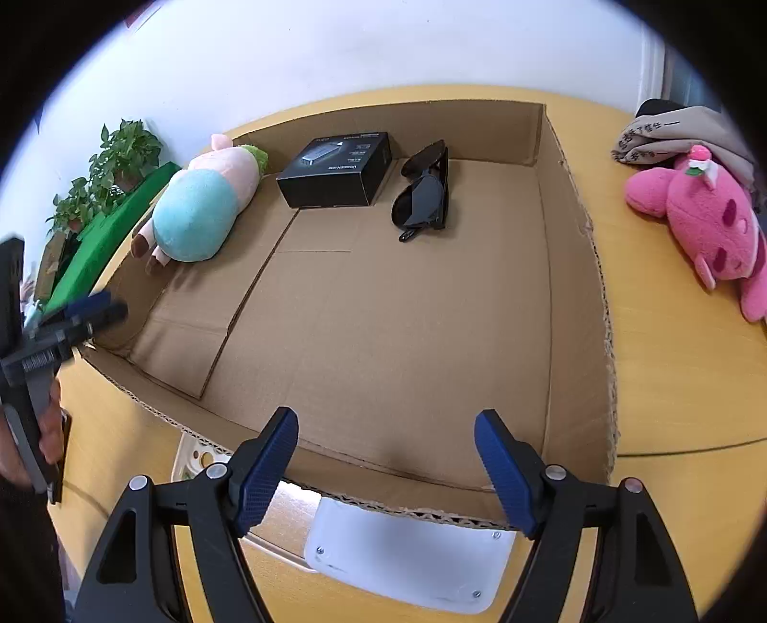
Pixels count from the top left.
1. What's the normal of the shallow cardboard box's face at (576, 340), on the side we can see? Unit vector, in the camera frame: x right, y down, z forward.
[-0.95, -0.14, 0.29]
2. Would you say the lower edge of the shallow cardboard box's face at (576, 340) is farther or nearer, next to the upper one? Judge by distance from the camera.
nearer
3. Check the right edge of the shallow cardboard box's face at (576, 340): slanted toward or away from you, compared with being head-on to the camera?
toward
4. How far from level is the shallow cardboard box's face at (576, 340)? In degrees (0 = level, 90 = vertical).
89 degrees
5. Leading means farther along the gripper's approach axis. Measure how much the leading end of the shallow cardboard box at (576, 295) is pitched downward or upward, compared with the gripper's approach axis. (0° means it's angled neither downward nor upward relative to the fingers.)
up by 50 degrees
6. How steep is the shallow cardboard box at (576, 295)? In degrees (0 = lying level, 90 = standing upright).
2 degrees
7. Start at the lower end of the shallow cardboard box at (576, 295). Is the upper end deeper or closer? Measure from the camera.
deeper
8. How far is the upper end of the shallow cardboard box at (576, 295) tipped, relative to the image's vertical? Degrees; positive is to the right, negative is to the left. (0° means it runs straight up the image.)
-6
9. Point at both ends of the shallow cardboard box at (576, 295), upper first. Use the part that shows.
(532, 115) and (570, 481)
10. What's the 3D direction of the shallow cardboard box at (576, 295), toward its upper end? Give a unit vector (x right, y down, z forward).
[0.27, -0.84, 0.47]
